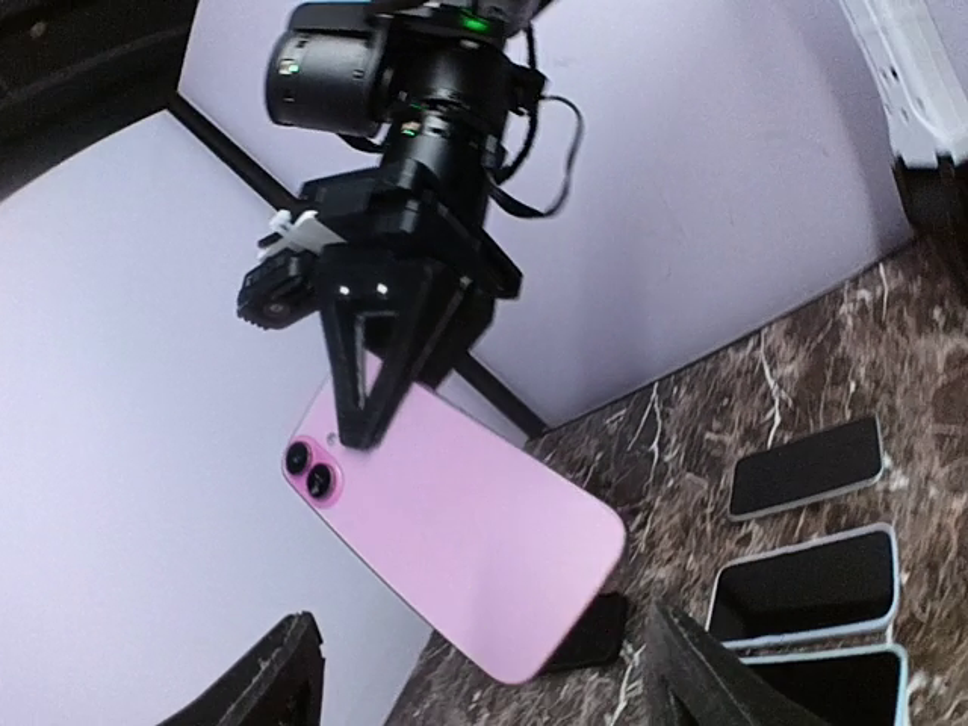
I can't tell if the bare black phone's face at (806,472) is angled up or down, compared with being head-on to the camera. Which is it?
up
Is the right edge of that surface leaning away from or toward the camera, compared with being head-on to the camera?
toward
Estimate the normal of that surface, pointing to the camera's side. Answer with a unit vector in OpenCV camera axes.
[-0.72, -0.64, -0.26]
